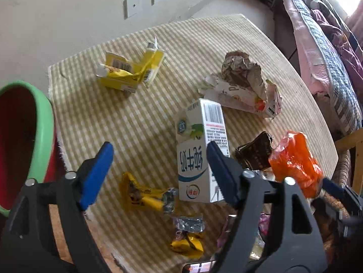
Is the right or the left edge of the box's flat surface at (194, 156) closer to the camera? right
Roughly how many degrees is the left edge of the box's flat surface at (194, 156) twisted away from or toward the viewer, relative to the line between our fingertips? away by 60 degrees
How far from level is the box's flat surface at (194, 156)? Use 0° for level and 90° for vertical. 63 degrees
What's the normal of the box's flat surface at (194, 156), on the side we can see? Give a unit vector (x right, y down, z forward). (-0.78, -0.06, -0.62)
